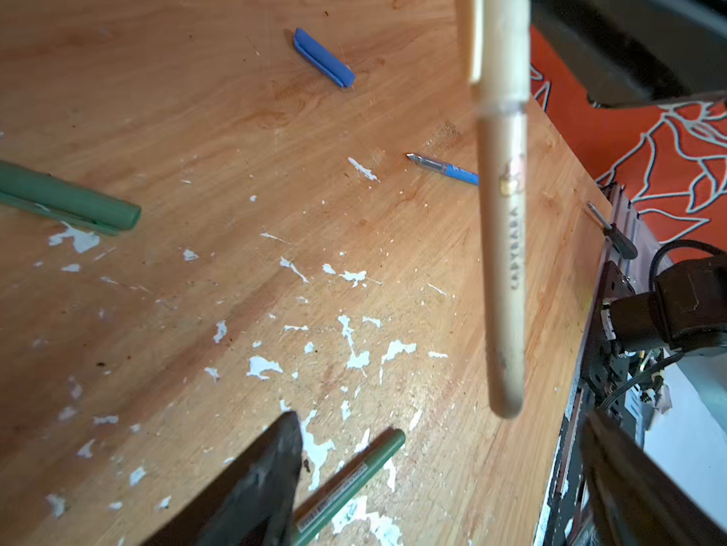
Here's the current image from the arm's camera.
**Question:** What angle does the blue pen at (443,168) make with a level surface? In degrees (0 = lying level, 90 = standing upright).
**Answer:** 1 degree

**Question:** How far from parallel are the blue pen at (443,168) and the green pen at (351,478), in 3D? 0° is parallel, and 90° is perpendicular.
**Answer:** 28 degrees

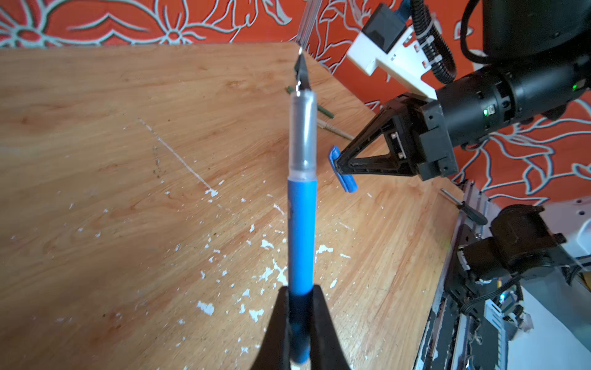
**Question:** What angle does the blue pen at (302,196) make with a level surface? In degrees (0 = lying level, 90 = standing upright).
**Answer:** 44 degrees

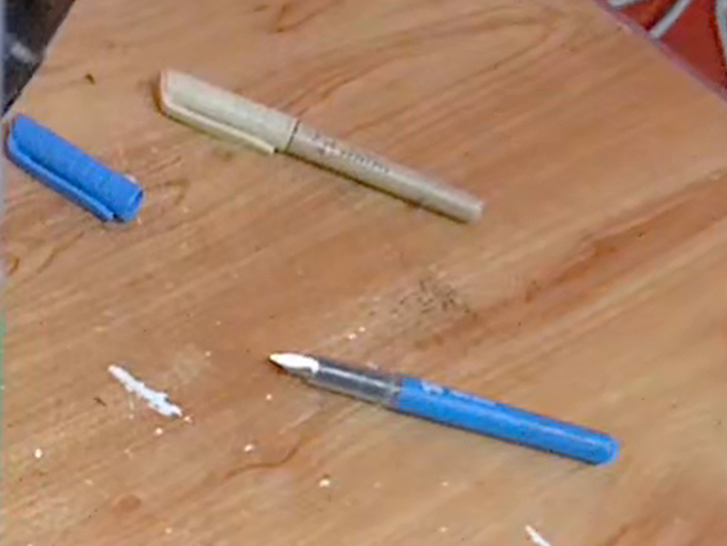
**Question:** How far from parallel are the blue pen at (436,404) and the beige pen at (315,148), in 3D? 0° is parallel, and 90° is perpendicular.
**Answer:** 6 degrees

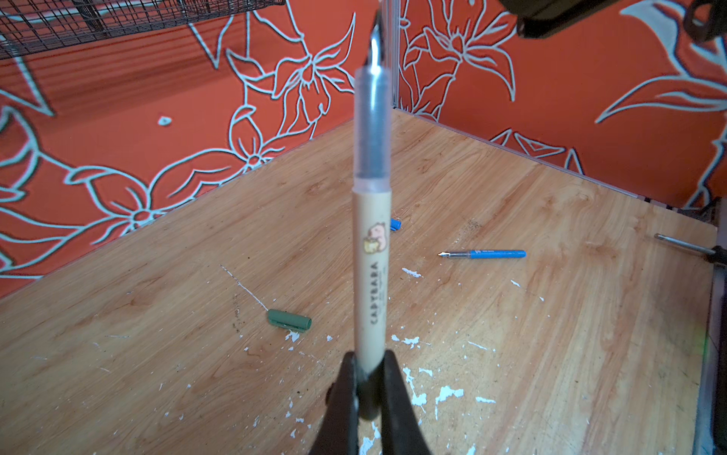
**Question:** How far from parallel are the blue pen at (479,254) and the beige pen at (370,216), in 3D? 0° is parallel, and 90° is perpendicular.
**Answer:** 87 degrees

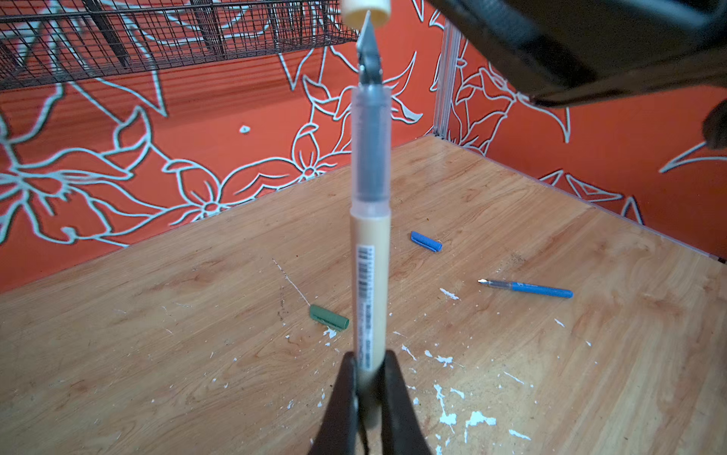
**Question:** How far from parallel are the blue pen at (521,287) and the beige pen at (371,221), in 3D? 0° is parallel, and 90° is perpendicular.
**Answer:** 90 degrees

